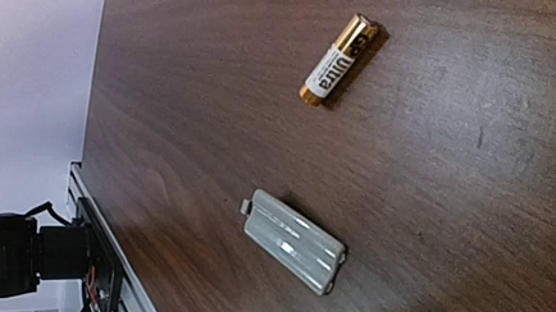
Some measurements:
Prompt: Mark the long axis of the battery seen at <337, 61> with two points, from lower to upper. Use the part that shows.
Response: <305, 102> and <369, 19>

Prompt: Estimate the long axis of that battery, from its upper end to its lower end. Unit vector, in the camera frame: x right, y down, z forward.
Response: [-0.53, 0.66, 0.53]

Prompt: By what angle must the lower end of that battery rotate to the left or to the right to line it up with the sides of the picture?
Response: turn it 38° to the right

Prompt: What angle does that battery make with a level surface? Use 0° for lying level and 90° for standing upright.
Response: 1°

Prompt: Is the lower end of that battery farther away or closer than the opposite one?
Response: farther away

